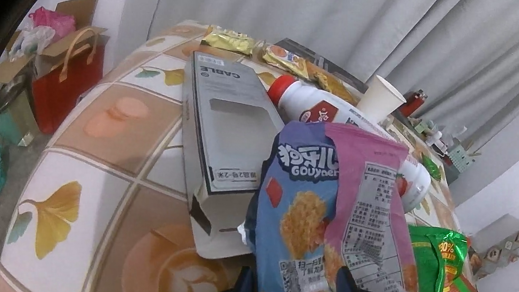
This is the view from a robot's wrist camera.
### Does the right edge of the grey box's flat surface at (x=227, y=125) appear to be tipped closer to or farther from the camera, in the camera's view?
Farther

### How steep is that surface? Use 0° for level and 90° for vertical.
3 deg

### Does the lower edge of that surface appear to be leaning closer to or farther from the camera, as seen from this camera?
Closer

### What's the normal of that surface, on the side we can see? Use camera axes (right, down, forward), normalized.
x=0.41, y=-0.68, z=-0.61

